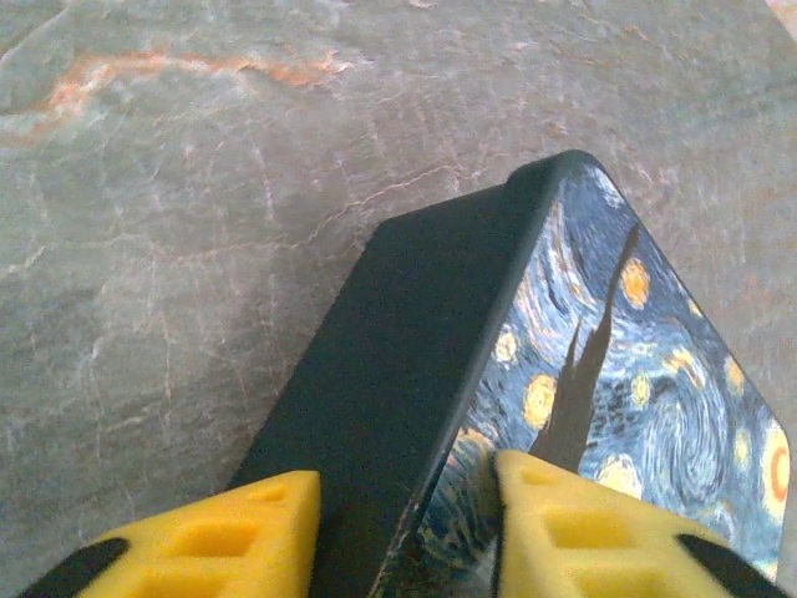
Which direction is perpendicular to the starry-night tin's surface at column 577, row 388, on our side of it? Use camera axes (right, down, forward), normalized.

(0.59, -0.03, -0.81)

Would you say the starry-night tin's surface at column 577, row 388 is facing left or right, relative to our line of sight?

Right.

